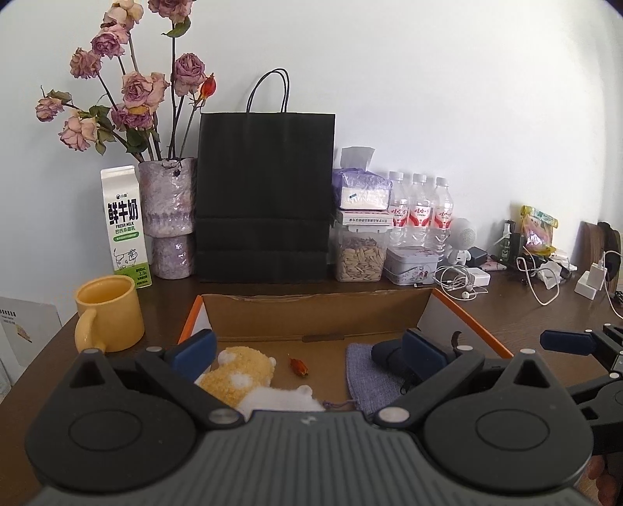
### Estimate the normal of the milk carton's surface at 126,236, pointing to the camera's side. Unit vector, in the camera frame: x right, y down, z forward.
x=0.71, y=0.24, z=-0.67

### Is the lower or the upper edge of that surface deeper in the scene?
The lower edge.

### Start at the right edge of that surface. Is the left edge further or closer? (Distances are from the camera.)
Closer.

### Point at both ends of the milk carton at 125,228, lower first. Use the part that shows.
137,288 and 118,166

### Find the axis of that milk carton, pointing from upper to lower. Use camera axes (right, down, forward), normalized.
x=0.00, y=0.95, z=0.32

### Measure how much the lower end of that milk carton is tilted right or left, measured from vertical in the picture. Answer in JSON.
{"direction": "right", "degrees": 9}

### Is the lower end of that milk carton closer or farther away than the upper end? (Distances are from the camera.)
Farther away.

